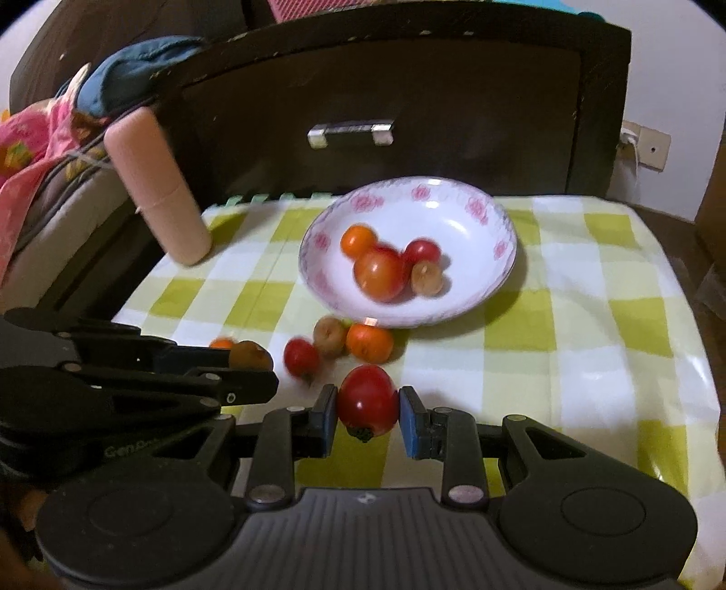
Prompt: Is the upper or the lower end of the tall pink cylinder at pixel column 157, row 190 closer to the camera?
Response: The upper end

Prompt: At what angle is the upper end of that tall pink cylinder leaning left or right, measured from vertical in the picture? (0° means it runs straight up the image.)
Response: 26 degrees left

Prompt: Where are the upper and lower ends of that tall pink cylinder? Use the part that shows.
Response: column 124, row 116 and column 195, row 263

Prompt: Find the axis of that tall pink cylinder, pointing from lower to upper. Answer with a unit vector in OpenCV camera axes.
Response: [-0.13, -0.69, -0.72]

